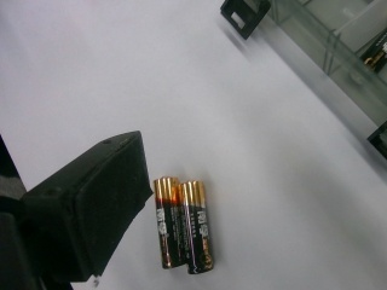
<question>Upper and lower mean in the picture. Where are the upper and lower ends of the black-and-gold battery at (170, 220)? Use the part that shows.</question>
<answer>(167, 177) and (173, 267)</answer>
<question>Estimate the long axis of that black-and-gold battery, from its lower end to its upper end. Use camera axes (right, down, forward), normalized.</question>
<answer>[-0.09, -0.97, 0.25]</answer>
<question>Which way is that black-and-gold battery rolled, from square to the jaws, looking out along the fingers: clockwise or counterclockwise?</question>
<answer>CCW</answer>
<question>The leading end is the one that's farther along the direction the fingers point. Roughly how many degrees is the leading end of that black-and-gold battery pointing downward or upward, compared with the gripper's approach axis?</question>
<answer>59° up</answer>
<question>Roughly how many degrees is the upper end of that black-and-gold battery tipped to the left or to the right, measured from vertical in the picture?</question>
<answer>4° left</answer>
